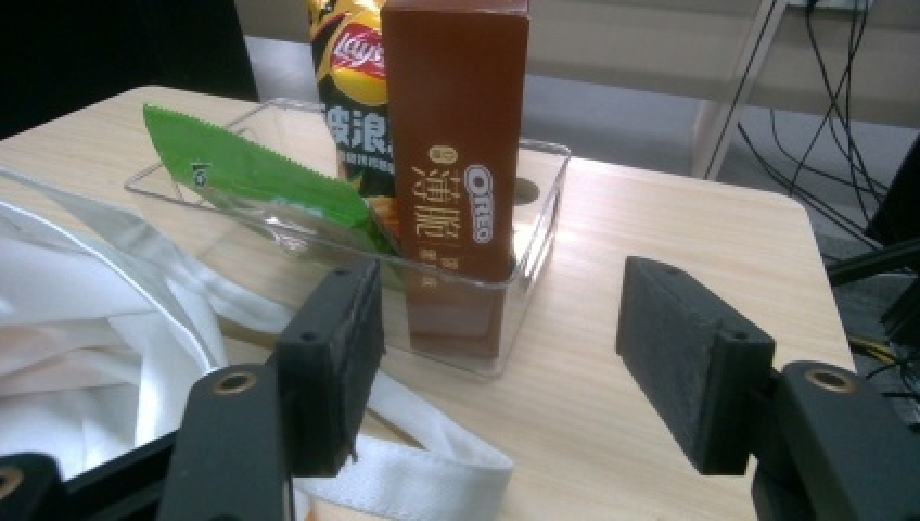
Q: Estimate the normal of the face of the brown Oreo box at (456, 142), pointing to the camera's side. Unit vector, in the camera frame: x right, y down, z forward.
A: x=-0.17, y=0.63, z=-0.76
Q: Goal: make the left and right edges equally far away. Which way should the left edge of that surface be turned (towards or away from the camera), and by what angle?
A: turn it towards the camera by 11°
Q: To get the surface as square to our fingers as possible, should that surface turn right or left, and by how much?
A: turn it right by 11°
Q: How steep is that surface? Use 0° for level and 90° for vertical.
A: 89°
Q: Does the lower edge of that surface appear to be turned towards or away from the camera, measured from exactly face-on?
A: away from the camera
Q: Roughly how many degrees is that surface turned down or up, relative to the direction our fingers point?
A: down by 22°
